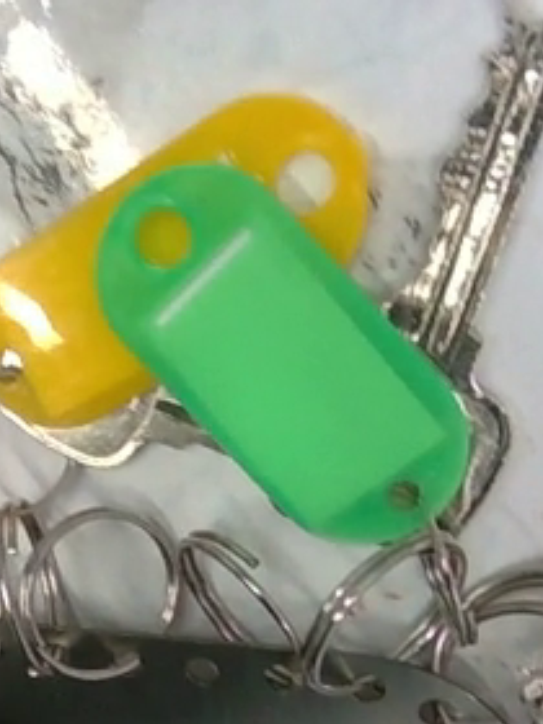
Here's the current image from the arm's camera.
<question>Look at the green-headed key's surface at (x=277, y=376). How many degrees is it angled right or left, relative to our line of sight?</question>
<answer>5 degrees left</answer>
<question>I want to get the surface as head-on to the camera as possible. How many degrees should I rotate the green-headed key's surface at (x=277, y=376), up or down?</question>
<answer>turn it 12 degrees up</answer>
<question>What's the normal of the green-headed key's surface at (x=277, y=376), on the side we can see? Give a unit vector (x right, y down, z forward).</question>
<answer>(-0.10, 0.19, -0.98)</answer>
